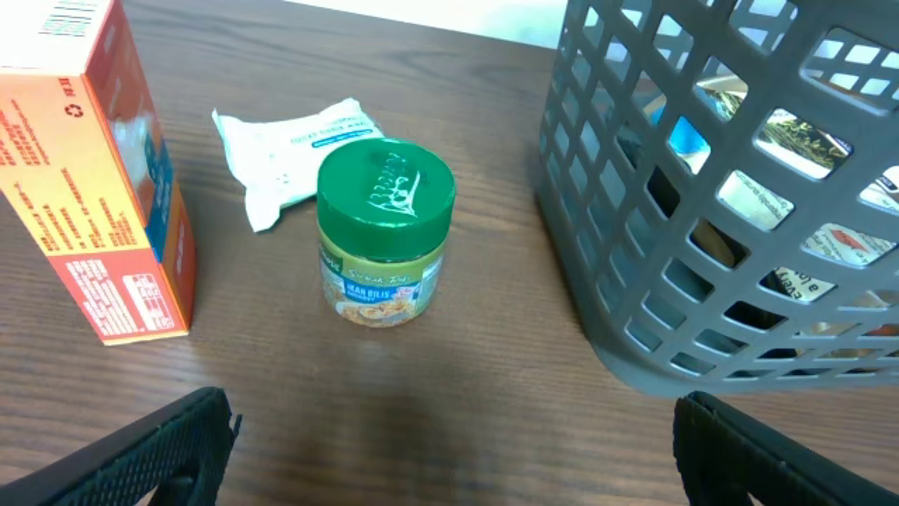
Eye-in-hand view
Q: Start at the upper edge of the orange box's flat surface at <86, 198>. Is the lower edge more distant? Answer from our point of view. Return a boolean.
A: true
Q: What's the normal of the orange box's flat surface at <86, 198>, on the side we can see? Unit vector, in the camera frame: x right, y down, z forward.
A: (0.30, 0.73, -0.61)
